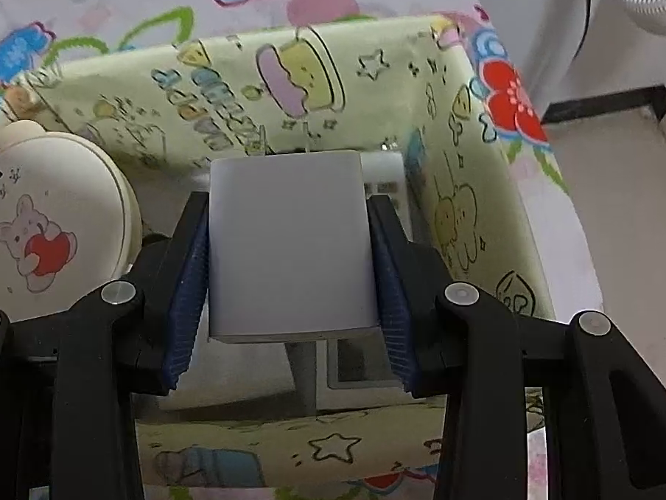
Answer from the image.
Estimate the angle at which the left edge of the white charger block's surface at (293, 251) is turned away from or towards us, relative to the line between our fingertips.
3° away
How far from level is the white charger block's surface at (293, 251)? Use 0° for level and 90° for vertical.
7°
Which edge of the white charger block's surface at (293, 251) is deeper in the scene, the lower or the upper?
upper
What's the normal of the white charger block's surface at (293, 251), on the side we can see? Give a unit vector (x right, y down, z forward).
[0.04, -0.25, -0.97]
